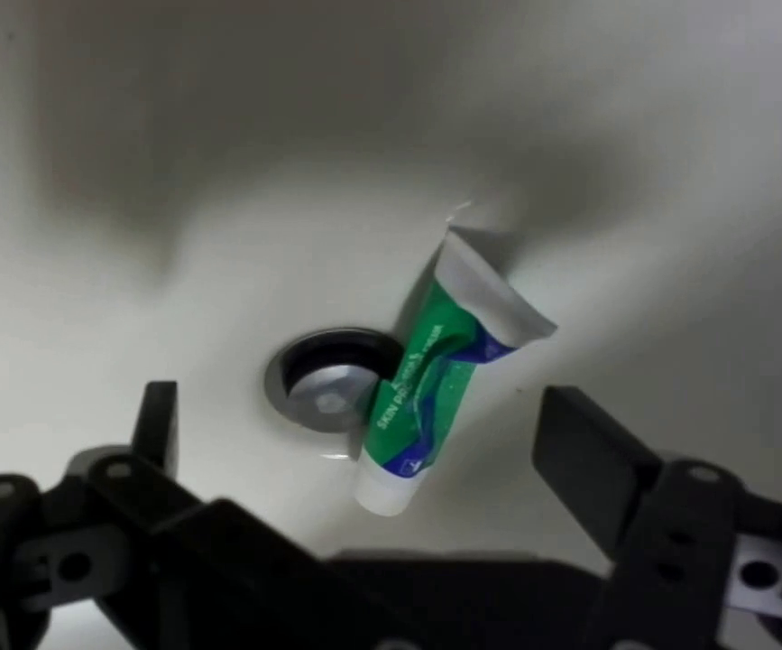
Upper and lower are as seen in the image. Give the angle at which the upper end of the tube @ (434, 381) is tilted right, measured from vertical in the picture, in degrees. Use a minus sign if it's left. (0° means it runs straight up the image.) 30
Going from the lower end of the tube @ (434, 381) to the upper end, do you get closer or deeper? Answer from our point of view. closer
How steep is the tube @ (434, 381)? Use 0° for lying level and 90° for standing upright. 2 degrees
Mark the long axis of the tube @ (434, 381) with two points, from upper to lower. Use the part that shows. (507, 253) and (363, 506)
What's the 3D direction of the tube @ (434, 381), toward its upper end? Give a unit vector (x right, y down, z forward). (0.34, -0.74, -0.58)
